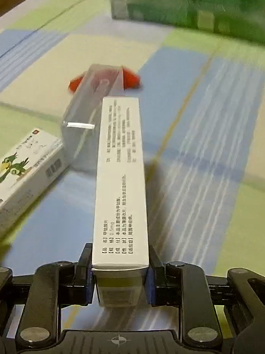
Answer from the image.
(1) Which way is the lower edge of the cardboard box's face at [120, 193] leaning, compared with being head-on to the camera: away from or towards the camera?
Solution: towards the camera
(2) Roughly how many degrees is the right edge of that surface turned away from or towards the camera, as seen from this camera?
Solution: 0°
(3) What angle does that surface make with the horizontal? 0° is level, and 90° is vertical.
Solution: 7°
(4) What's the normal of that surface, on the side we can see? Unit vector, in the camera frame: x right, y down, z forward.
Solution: [0.04, -0.65, -0.76]
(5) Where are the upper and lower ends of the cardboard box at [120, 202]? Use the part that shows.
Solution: [121, 96] and [119, 307]
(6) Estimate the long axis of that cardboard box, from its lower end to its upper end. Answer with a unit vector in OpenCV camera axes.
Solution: [-0.02, -0.78, 0.63]
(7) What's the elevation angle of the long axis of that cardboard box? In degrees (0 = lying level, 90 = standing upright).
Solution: 4°
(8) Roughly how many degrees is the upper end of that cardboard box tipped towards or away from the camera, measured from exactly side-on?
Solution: 39° away from the camera
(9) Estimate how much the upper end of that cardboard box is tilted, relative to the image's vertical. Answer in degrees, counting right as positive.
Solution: 1
